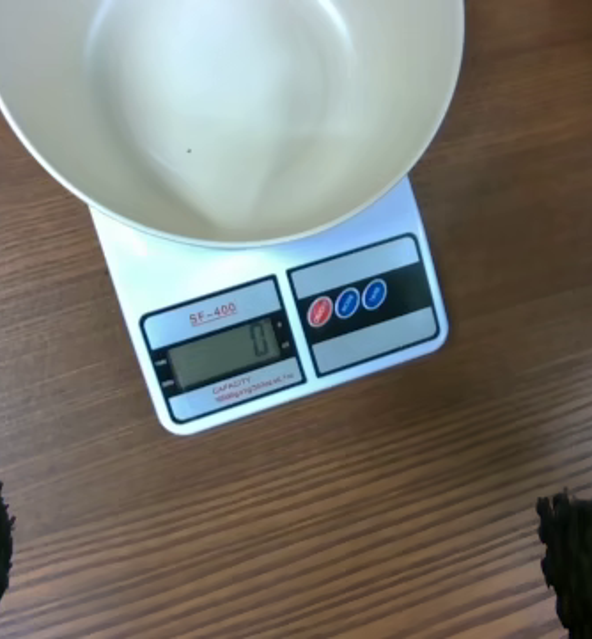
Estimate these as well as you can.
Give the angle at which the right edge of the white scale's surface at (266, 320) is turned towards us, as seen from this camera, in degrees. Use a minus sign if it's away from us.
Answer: -7
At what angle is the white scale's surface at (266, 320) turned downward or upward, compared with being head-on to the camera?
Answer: down by 6°
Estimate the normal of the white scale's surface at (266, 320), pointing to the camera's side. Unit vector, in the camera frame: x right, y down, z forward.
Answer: x=0.18, y=0.09, z=-0.98
